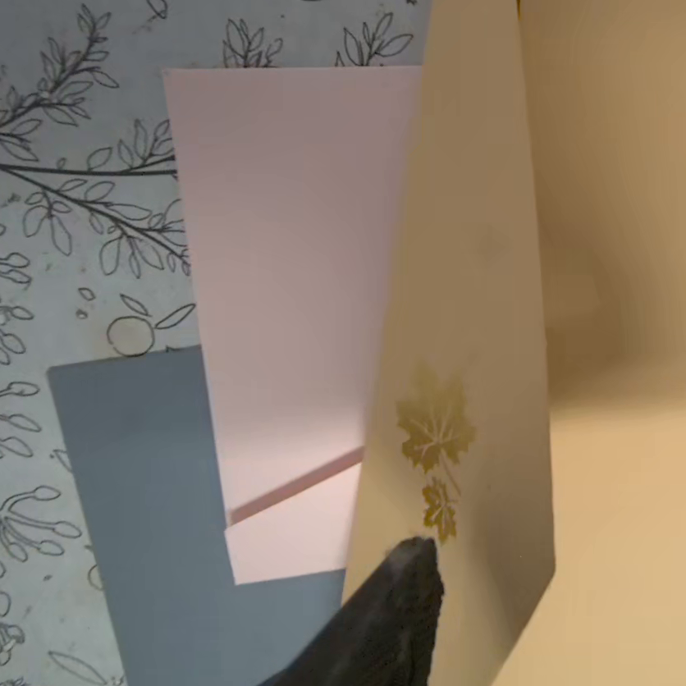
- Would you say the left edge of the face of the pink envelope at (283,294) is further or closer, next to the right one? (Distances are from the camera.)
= Further
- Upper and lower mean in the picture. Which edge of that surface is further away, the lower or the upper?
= The lower edge
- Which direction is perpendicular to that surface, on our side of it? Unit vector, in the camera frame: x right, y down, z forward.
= (-0.22, 0.29, -0.93)
